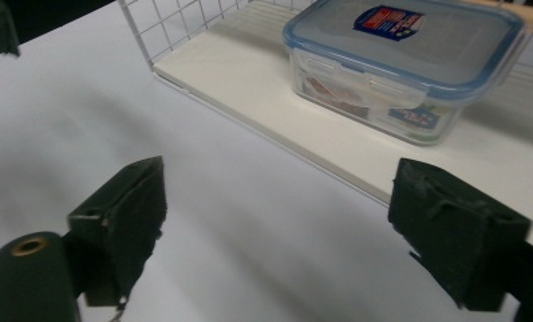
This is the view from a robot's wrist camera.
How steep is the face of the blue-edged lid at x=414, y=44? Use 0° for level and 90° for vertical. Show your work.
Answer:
Normal (right, down, forward): x=-0.11, y=-0.60, z=-0.79
Up: x=-0.09, y=-0.62, z=-0.78
Result: 2 degrees.
